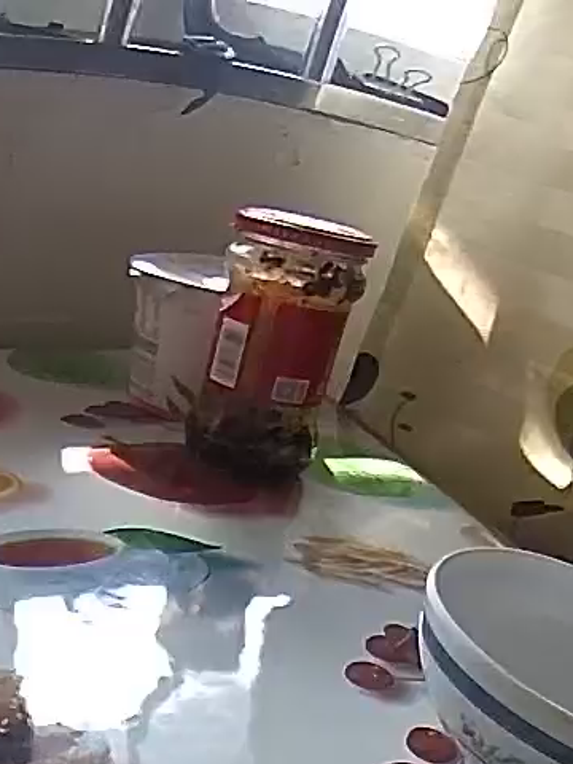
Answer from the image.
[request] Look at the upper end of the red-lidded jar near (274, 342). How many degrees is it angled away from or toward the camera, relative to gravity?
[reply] 0 degrees.
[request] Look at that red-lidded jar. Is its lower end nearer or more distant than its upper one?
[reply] More distant.
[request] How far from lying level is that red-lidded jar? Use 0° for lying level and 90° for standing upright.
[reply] 90 degrees.
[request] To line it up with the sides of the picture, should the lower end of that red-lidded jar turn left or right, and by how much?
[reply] Turn it 15 degrees right.
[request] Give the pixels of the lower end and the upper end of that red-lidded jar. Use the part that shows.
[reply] (240, 472) and (311, 215)
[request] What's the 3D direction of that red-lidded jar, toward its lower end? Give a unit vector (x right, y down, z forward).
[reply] x=-0.25, y=0.93, z=0.26
